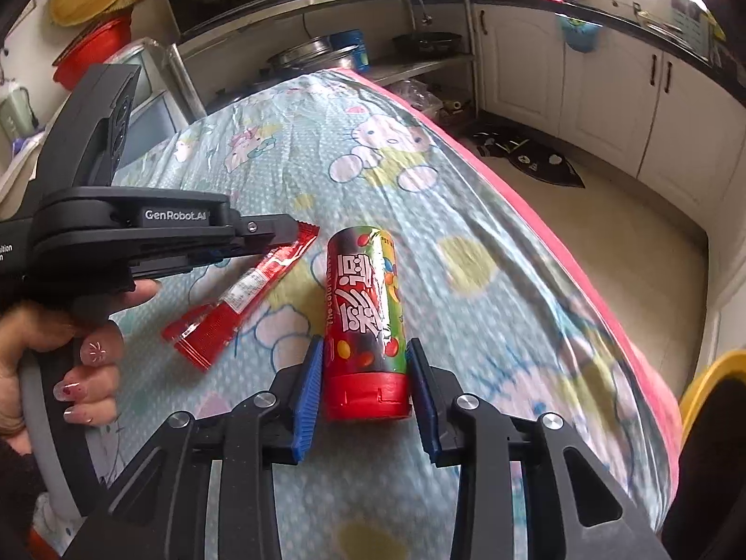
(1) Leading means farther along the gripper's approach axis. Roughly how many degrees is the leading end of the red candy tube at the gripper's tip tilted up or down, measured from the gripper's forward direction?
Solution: up by 43°
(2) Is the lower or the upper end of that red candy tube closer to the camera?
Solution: the lower end
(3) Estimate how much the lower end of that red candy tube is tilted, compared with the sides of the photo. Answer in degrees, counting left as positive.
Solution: -1
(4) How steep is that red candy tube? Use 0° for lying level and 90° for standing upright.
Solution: 3°
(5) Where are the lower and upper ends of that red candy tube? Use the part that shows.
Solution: (366, 421) and (362, 226)
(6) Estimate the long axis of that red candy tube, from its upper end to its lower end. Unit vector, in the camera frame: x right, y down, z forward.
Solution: x=0.03, y=0.85, z=-0.52
